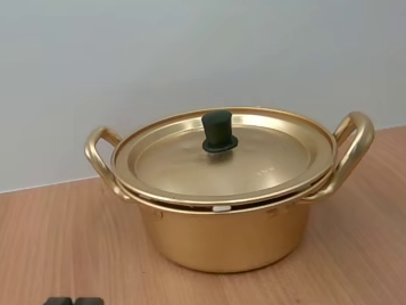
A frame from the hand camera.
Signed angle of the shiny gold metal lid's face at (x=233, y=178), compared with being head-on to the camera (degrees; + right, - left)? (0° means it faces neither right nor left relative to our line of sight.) -7
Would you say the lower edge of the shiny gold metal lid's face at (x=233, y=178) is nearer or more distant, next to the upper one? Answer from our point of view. Nearer
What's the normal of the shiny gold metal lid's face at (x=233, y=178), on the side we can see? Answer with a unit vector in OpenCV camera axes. (-0.10, -0.90, -0.42)
